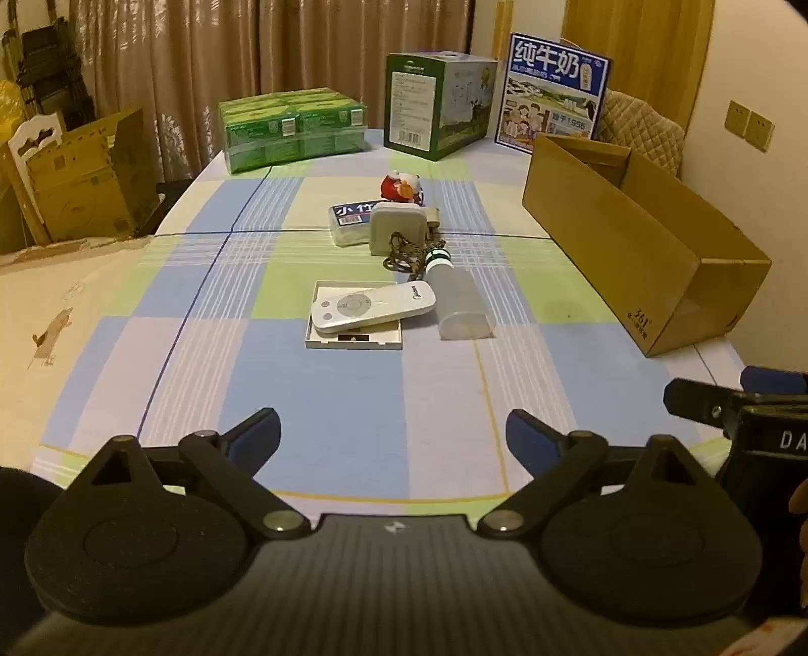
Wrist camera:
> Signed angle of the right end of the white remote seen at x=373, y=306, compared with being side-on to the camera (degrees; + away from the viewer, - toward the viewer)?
7
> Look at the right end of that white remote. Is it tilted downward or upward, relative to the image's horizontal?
up
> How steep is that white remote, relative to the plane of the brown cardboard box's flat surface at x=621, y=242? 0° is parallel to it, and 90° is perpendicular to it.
86°
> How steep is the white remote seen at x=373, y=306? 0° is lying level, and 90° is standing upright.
5°
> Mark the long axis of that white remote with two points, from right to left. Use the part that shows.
x=434, y=294 and x=312, y=319
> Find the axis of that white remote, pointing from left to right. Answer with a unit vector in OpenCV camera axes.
(0.96, -0.21, 0.18)
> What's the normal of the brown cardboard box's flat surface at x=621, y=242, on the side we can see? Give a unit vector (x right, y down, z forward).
(-0.98, 0.14, -0.16)
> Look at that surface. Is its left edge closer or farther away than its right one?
farther away
